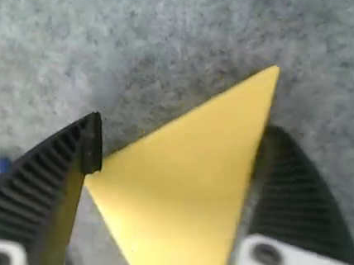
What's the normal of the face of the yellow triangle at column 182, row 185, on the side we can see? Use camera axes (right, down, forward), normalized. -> x=0.00, y=0.19, z=-0.98
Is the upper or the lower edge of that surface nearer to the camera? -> upper
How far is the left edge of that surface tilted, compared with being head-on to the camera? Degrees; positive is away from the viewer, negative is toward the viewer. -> -1
